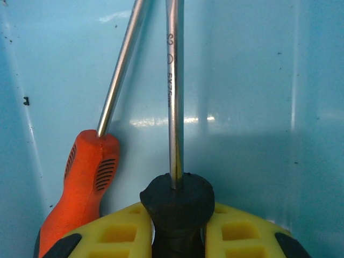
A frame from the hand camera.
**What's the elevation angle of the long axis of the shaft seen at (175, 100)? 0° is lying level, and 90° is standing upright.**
3 degrees

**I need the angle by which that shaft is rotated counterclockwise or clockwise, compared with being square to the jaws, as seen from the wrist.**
counterclockwise by 1 degree

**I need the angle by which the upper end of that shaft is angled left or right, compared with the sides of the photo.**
left by 1 degree

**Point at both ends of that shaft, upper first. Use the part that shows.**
(173, 0) and (177, 189)

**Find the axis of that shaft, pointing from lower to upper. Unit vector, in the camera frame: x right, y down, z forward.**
[-0.03, -0.98, -0.19]

